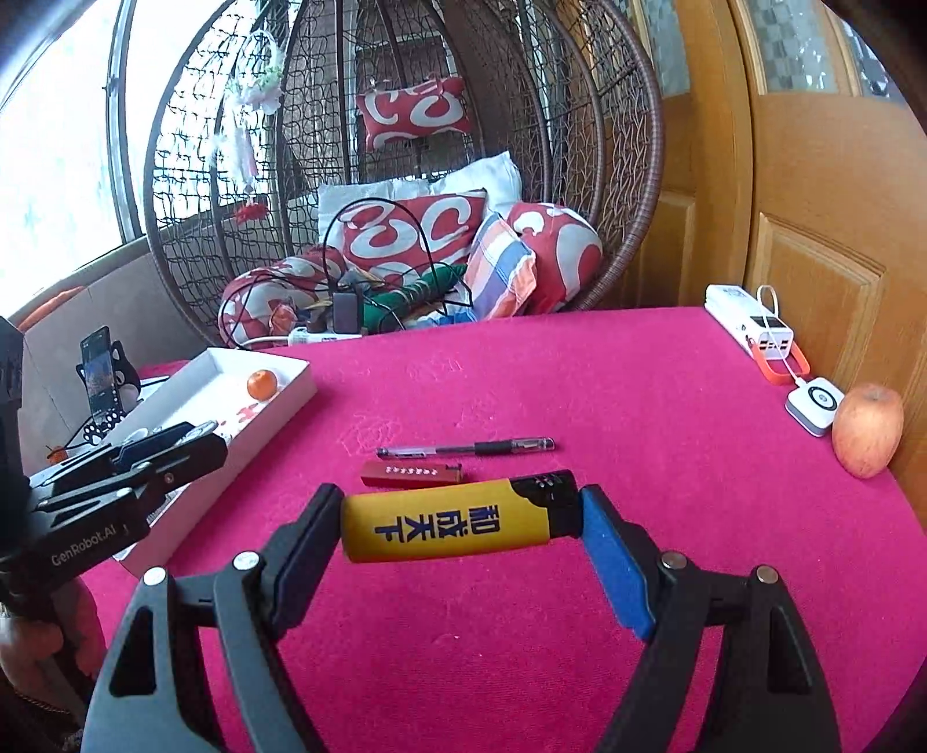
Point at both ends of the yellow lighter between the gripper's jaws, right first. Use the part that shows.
column 580, row 498 and column 341, row 533

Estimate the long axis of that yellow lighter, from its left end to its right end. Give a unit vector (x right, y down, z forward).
(0.99, -0.14, 0.04)

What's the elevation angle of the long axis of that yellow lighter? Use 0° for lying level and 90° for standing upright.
2 degrees

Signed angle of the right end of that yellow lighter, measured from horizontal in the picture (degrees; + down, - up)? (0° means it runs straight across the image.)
-8

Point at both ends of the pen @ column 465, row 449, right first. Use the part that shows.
column 554, row 443 and column 376, row 453

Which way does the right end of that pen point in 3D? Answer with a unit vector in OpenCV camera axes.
(0.98, -0.09, -0.15)

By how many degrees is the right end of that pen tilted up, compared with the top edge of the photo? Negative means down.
3

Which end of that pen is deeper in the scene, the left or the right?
The left end

